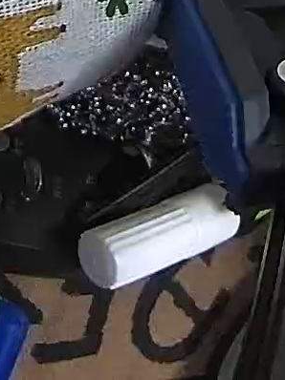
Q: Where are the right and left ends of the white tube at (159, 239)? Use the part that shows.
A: (233, 204) and (82, 270)
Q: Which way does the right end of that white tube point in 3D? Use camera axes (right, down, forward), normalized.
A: (0.79, -0.31, 0.53)
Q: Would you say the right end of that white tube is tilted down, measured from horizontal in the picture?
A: No
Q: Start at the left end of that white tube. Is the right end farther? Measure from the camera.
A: Yes
